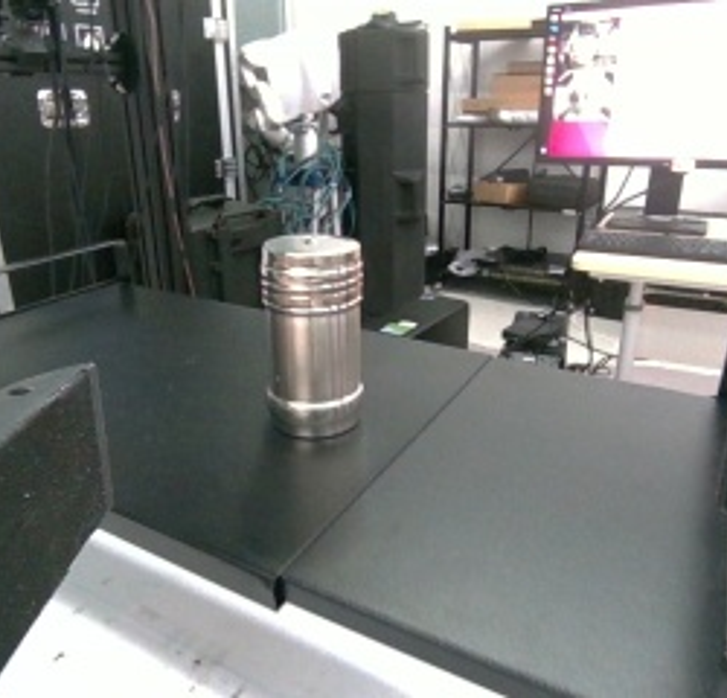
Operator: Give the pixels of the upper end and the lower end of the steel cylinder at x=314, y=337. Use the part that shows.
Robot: x=310, y=236 and x=318, y=437
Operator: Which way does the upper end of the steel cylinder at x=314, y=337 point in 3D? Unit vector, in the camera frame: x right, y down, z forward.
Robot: [-0.01, -0.93, -0.36]
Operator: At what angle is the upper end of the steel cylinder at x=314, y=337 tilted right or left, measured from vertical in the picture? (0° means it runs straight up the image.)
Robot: 2° left.
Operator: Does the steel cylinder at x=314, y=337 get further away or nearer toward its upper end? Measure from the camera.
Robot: Nearer.
